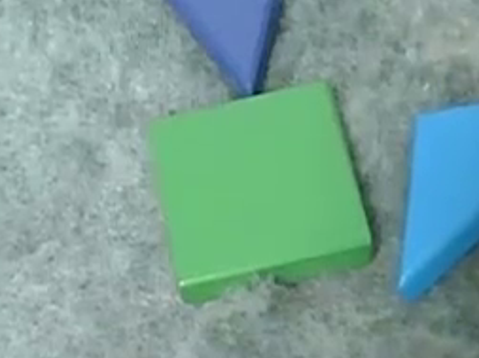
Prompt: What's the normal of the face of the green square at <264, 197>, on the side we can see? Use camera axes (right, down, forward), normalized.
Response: [-0.13, -0.47, -0.87]

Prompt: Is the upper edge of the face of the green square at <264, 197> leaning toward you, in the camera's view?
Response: no

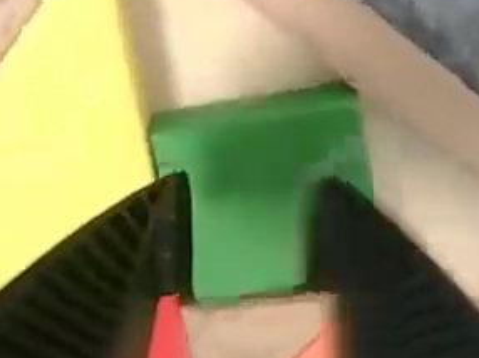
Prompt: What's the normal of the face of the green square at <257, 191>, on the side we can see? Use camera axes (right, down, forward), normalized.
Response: [0.01, 0.50, -0.87]

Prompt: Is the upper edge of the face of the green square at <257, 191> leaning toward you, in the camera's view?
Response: yes

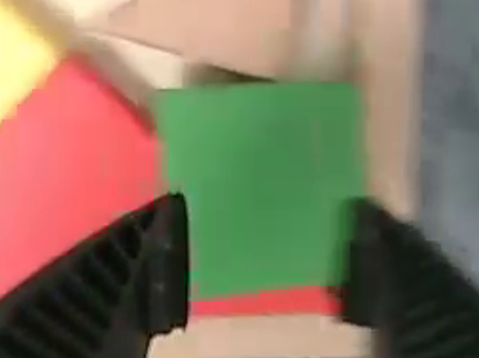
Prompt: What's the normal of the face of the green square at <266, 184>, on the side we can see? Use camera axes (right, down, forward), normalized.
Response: [0.08, 0.21, -0.97]

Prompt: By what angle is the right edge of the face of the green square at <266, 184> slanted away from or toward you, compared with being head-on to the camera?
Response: away from me by 6°

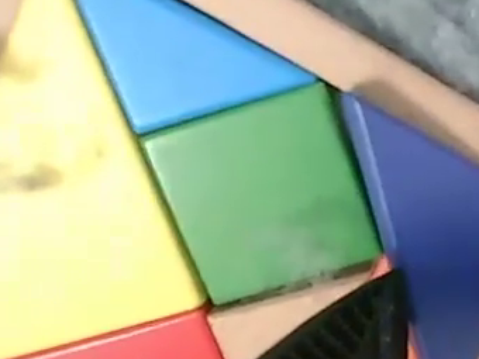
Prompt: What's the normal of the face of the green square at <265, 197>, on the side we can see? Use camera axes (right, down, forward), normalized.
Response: [-0.24, 0.23, -0.94]

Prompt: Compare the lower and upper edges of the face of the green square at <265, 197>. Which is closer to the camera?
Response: the upper edge

